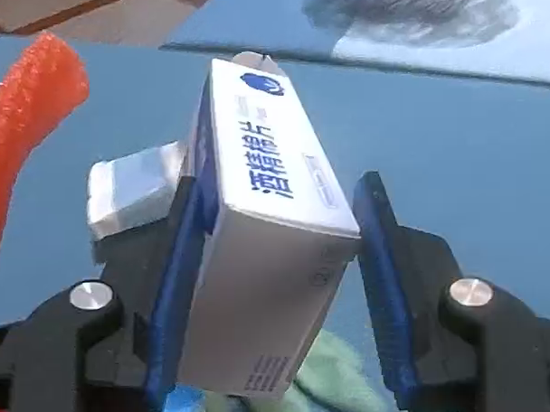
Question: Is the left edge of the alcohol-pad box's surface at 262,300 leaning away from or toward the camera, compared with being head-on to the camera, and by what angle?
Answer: Toward the camera by 5°.

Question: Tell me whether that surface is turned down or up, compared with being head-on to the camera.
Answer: Down.

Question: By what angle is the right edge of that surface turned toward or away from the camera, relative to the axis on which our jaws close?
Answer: Away from the camera by 5°.

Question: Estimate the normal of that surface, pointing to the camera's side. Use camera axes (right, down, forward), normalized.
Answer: [0.09, 0.49, -0.87]

